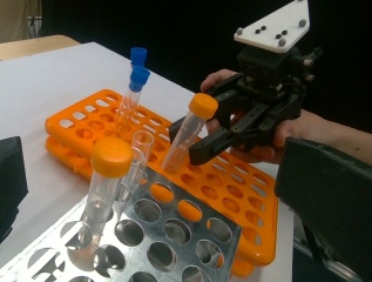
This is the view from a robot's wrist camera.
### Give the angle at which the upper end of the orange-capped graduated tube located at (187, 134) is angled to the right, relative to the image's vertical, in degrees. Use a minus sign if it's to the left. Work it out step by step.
Ends: upper (209, 95); lower (166, 171)
Result: 29

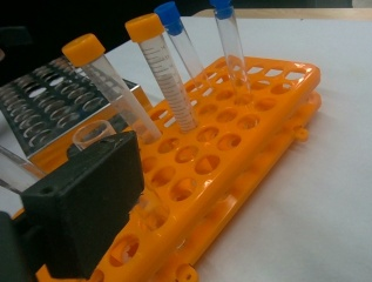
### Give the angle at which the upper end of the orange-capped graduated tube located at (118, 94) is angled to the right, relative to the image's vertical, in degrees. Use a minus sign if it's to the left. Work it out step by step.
Ends: upper (74, 40); lower (155, 140)
Result: -39

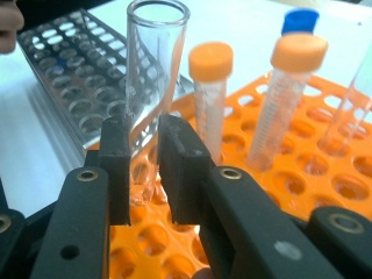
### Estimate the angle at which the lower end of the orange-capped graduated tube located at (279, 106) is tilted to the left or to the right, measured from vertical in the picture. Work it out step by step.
Ends: lower (256, 170); upper (307, 33)
Result: Left by 20°

